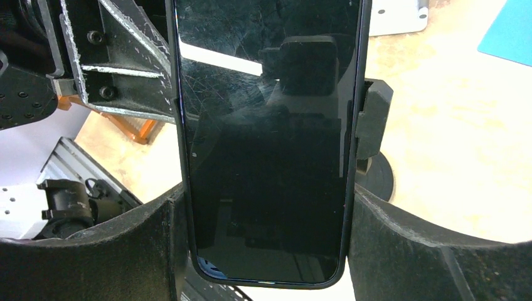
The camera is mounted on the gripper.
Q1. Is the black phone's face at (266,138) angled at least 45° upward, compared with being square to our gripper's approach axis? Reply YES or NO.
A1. NO

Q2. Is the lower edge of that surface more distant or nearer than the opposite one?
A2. More distant

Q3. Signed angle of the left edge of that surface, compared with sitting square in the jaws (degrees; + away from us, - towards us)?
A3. 4

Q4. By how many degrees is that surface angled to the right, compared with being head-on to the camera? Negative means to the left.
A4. -5

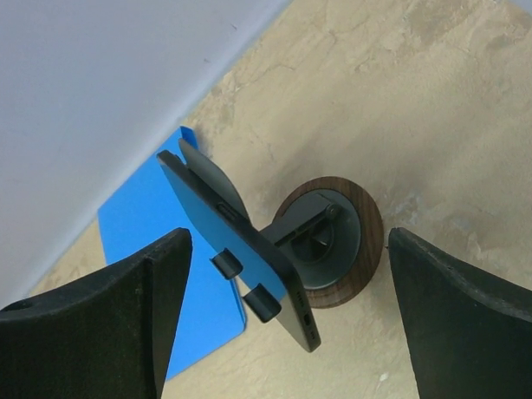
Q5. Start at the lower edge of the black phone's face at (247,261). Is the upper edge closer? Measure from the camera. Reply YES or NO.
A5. YES

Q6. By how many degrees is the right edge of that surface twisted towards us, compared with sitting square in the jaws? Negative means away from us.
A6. 49

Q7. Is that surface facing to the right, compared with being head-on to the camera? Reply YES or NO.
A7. NO

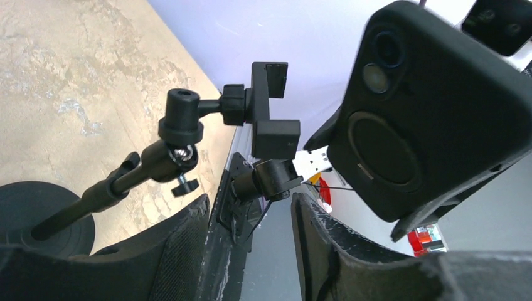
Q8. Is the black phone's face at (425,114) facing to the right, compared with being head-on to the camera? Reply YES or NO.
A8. NO

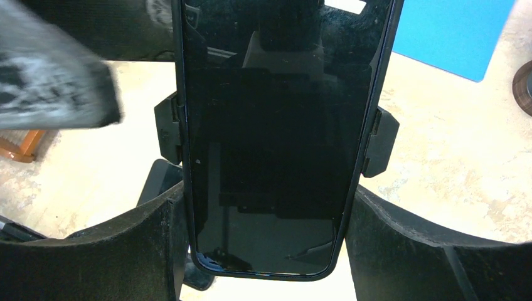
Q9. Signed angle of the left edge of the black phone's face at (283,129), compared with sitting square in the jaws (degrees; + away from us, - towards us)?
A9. 0

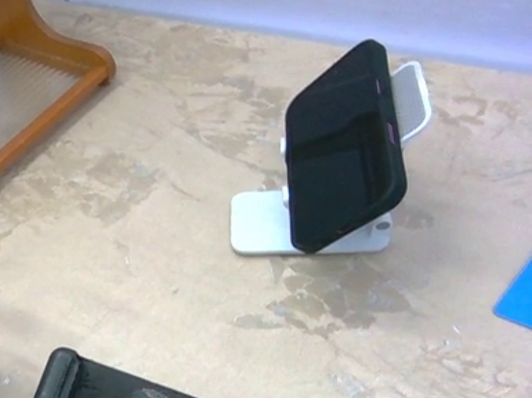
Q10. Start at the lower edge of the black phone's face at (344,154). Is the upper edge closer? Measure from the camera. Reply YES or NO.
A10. NO

